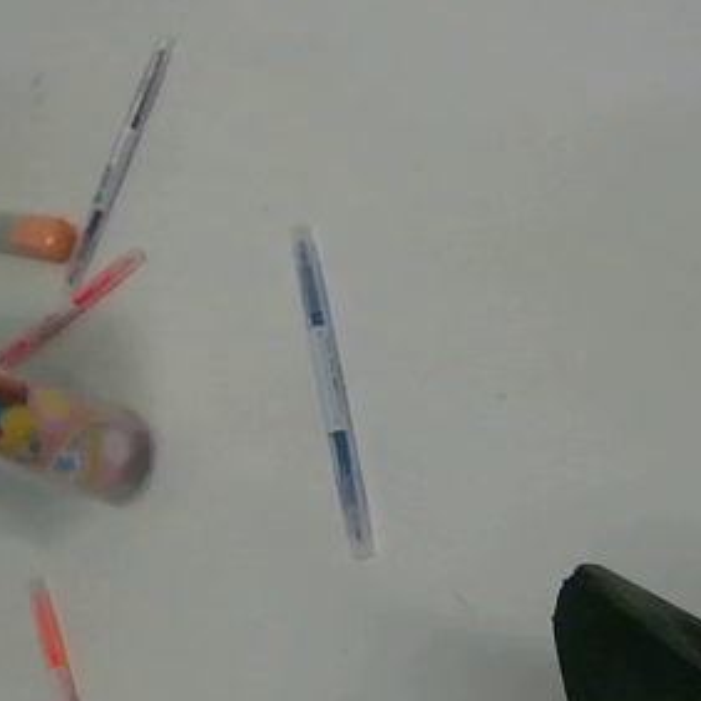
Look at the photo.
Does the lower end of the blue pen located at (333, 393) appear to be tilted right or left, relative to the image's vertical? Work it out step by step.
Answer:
Ends: lower (364, 558); upper (300, 227)
Result: Right.
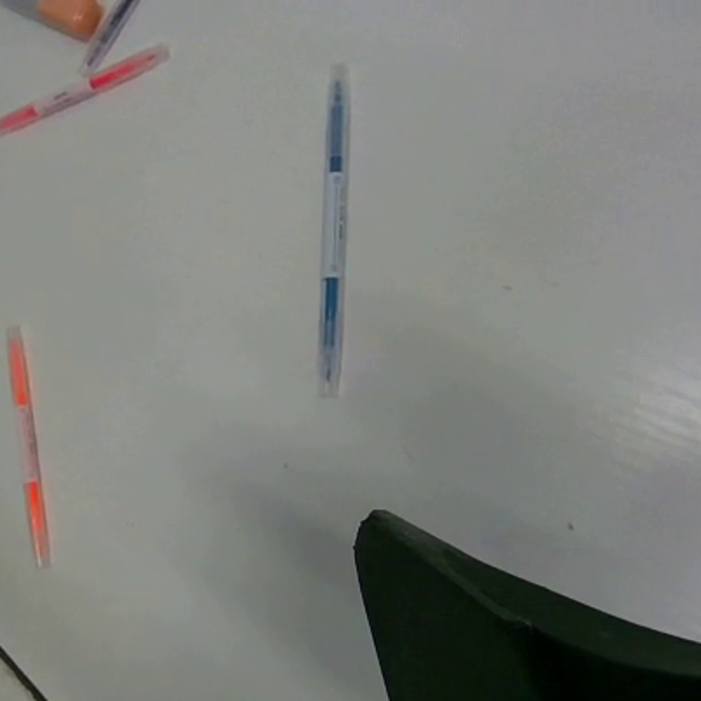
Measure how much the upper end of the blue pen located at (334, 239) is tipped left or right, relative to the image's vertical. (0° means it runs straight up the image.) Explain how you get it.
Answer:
Ends: upper (341, 64); lower (328, 395)
Result: 2 deg right.
